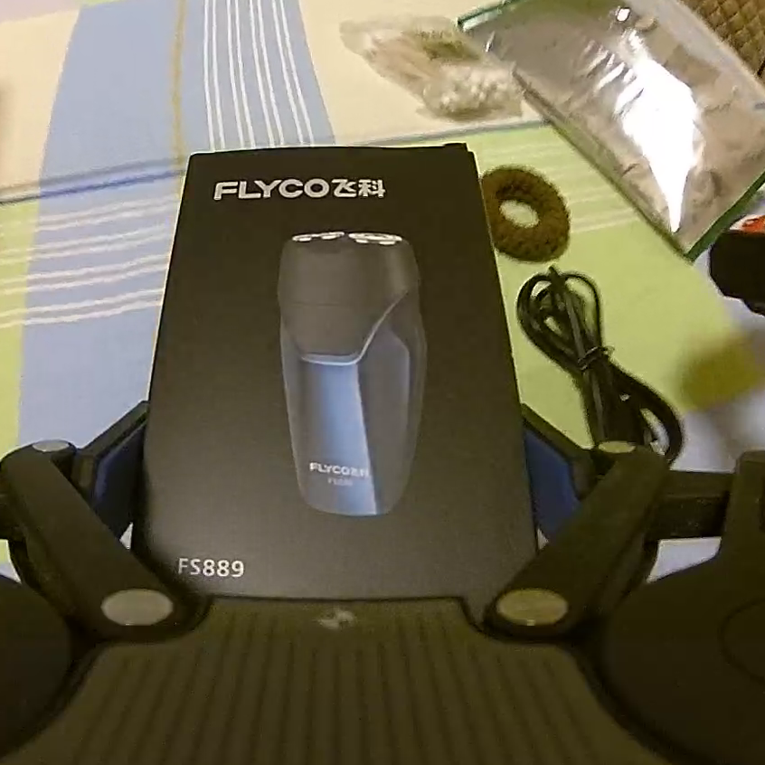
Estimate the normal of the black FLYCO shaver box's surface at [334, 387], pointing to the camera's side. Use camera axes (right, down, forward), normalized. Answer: [0.05, -0.44, -0.90]
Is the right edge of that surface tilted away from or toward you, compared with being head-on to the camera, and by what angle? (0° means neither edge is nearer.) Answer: 0°.
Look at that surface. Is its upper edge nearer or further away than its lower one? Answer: Further away.
